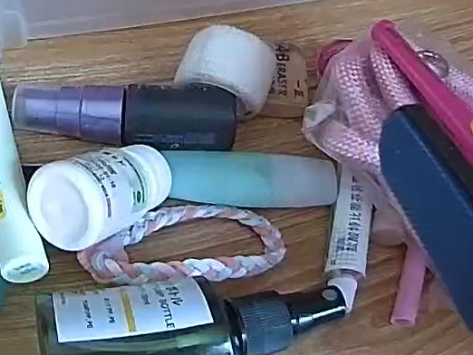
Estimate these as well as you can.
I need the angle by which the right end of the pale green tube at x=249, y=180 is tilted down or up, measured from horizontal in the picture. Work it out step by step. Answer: Ends: right x=338, y=184; left x=159, y=172
Result: 4 deg down
